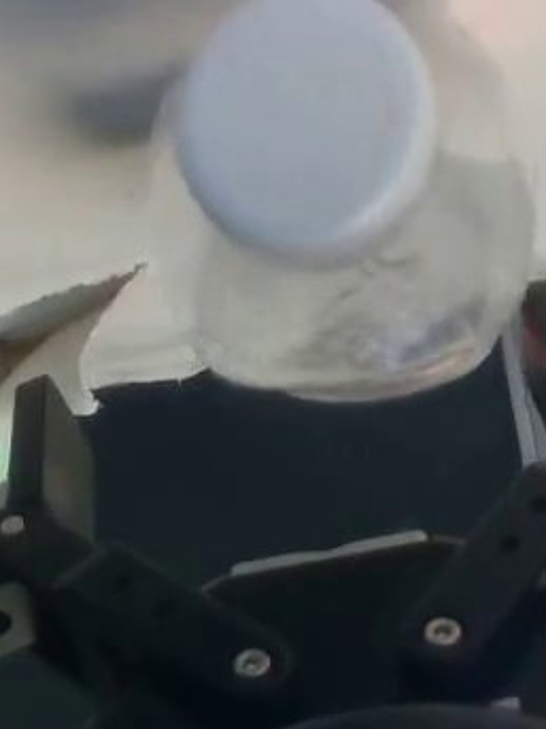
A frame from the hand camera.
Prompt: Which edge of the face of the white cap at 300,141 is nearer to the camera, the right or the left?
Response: right

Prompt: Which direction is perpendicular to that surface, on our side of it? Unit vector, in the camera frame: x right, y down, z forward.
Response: [-0.18, -0.01, -0.98]

